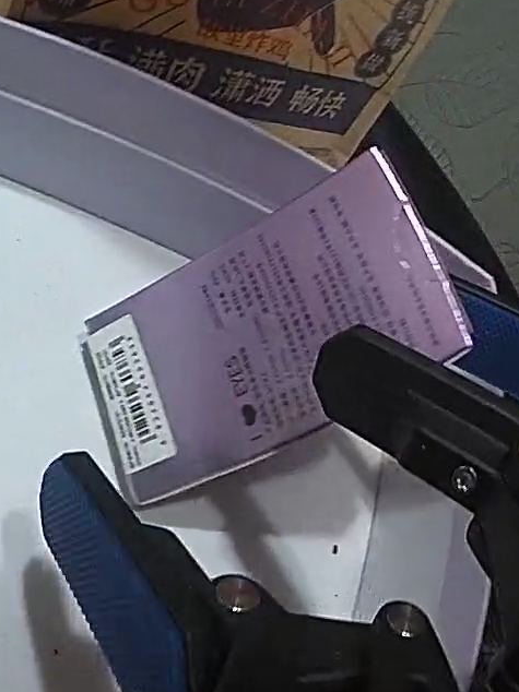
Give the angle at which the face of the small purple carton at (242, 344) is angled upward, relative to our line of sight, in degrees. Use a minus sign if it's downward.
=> 5
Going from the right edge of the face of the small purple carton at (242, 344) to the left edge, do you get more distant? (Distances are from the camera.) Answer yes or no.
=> Yes
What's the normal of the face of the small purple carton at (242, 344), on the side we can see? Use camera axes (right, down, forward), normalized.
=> [-0.43, -0.07, -0.90]
